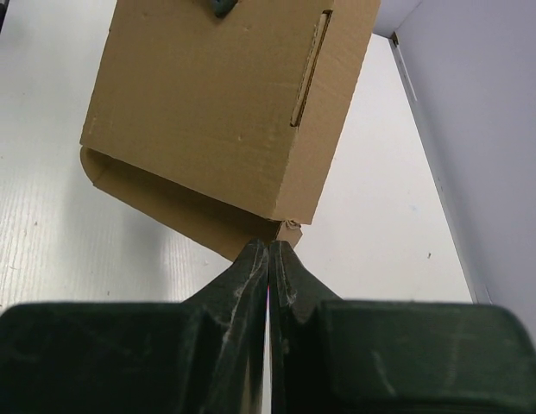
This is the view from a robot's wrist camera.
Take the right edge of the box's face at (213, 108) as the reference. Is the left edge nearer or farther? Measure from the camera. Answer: Farther.
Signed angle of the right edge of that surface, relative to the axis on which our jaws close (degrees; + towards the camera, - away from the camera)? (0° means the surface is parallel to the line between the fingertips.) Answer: 37
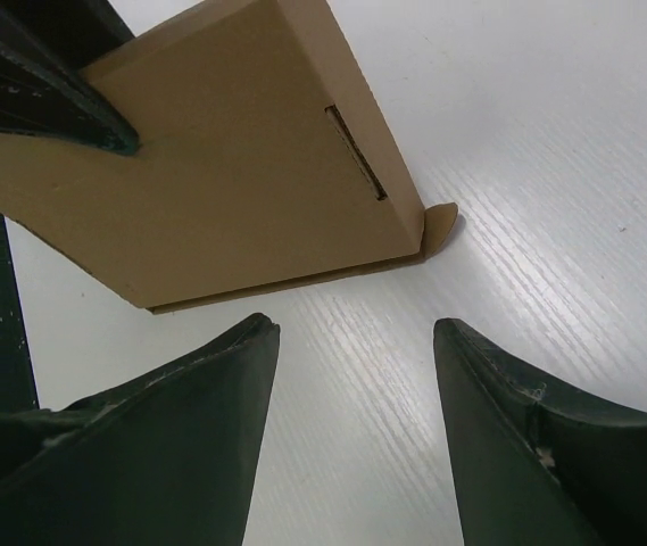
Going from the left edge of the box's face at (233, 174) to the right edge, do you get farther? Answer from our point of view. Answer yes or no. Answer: No.
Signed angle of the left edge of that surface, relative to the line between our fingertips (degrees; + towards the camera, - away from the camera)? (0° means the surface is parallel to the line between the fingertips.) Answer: -7
